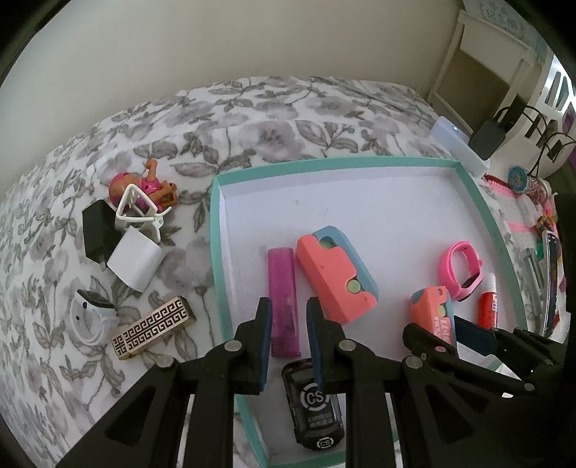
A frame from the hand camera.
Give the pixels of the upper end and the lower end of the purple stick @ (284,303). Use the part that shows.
(279,247) and (289,358)
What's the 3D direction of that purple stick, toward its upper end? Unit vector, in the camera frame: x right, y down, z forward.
[-0.10, -0.89, 0.45]
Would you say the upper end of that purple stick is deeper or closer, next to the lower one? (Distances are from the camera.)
Deeper
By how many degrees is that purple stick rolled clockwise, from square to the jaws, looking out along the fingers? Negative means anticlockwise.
-7
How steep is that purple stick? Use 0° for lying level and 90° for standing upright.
0 deg
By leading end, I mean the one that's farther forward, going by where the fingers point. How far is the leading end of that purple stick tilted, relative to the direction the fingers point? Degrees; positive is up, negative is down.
51
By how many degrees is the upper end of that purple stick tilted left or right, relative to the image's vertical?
6 deg left
